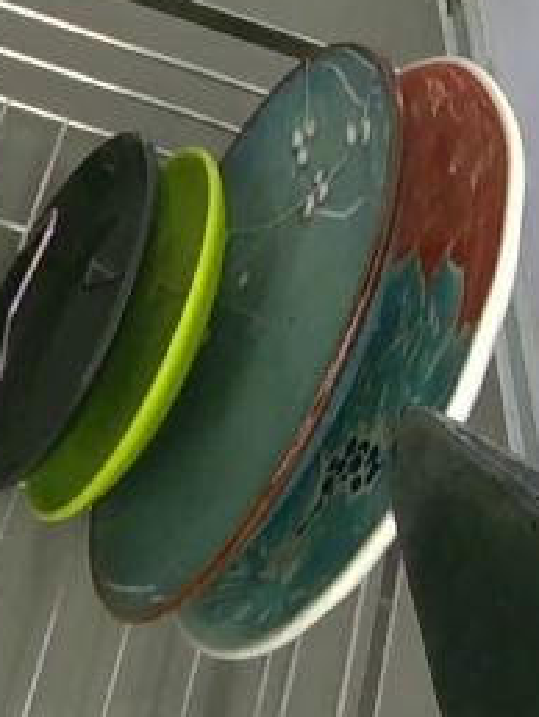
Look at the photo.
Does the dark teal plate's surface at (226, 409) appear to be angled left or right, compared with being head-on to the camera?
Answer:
Left.
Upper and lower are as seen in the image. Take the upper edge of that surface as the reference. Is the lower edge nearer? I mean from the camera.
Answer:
Yep.
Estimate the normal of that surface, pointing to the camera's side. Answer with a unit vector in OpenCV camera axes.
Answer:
[-0.77, -0.42, -0.48]
